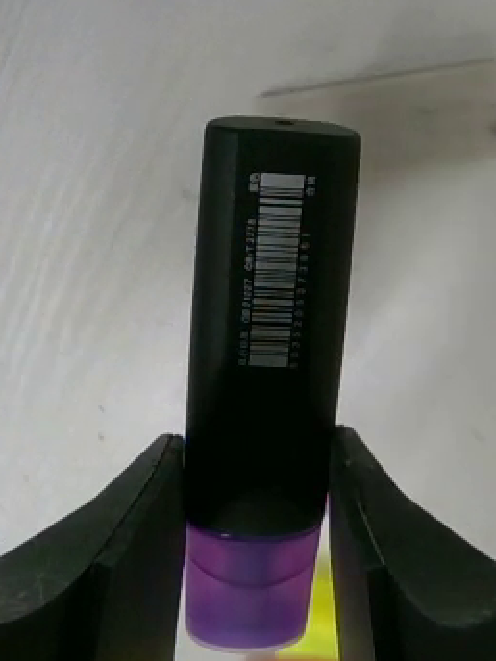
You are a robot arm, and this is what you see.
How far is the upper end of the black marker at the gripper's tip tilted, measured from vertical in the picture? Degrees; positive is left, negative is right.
-2
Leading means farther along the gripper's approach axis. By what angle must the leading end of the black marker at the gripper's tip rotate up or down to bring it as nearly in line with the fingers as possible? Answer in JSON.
{"turn": "down", "degrees": 60}
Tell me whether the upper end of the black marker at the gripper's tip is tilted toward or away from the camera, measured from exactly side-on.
toward
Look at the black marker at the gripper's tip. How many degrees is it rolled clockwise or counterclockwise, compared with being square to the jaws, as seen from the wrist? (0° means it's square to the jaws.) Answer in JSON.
{"direction": "clockwise", "degrees": 4}
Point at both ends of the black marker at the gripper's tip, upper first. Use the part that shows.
x=276, y=119 and x=254, y=649
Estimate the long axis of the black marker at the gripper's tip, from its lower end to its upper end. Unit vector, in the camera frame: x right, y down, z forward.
x=0.03, y=-0.94, z=-0.33
